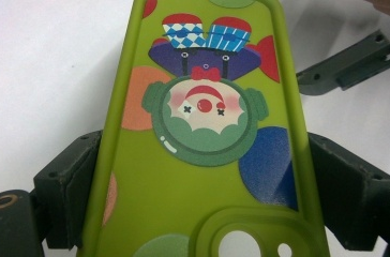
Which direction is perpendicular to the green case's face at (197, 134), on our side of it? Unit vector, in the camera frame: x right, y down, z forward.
(0.08, -0.42, -0.90)
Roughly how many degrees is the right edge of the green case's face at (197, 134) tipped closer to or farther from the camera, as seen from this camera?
Farther by 6 degrees.
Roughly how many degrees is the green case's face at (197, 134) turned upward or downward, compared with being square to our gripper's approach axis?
Up by 43 degrees.
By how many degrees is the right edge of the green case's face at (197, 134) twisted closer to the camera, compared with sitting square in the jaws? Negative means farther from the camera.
-1
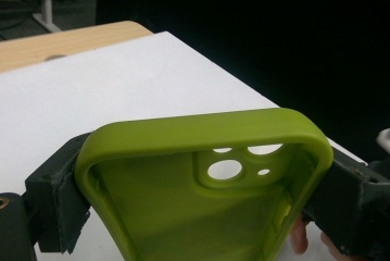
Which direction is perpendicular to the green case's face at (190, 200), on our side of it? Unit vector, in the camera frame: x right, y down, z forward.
(0.15, 0.60, -0.79)
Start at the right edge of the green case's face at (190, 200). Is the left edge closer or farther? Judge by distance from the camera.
Closer.
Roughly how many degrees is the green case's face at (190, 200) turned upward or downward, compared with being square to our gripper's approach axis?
Down by 18 degrees.
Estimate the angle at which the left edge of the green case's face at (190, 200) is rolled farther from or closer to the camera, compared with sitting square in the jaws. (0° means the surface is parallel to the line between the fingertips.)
Closer by 4 degrees.
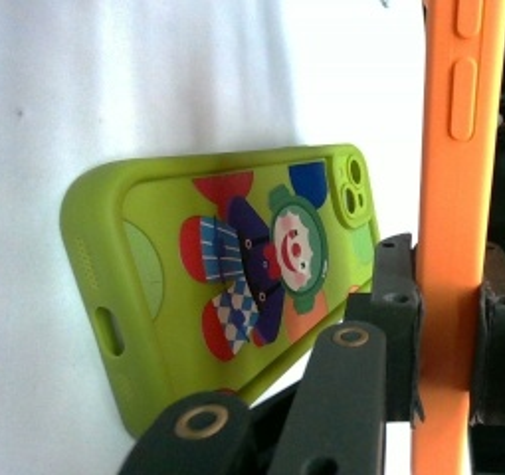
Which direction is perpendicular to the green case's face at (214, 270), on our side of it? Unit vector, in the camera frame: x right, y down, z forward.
(0.79, -0.11, -0.61)
